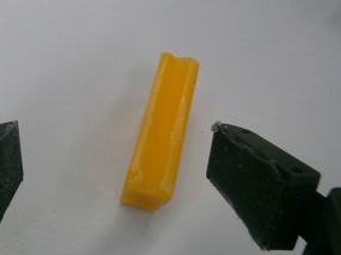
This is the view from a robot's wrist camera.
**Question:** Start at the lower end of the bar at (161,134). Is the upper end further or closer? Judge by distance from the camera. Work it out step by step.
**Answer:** Ends: upper (183,55); lower (140,209)
Axis, lower to upper (right, down, forward): [0.22, -0.86, 0.47]
Result: further

